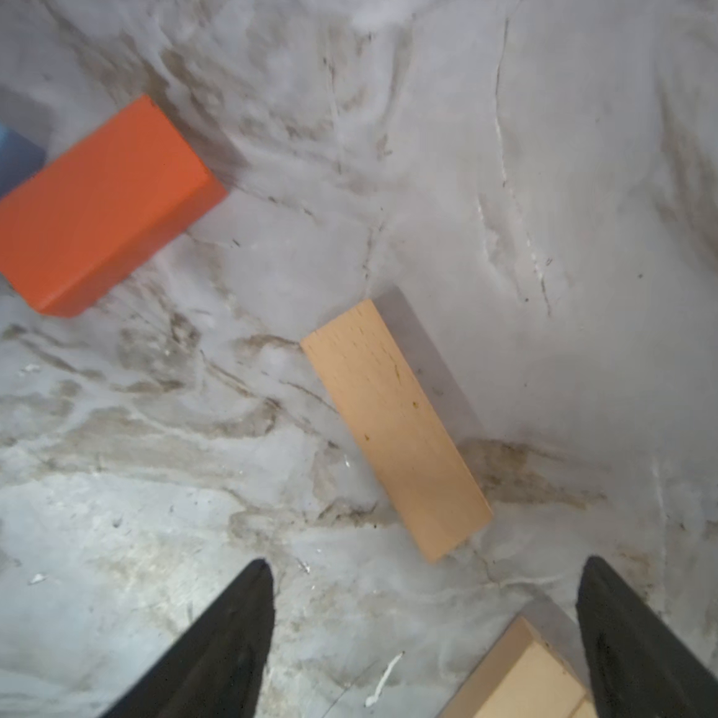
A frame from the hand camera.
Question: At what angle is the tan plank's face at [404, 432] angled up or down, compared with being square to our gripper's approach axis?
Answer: 29 degrees up

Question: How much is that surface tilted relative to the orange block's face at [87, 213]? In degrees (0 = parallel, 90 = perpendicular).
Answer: 1 degree

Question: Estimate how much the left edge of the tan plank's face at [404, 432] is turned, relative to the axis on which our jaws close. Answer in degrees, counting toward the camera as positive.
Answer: 7

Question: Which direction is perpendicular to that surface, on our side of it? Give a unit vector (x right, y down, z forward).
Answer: (-0.03, 0.00, -1.00)

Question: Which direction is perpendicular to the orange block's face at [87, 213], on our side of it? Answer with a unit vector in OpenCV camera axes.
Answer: (-0.06, -0.01, -1.00)

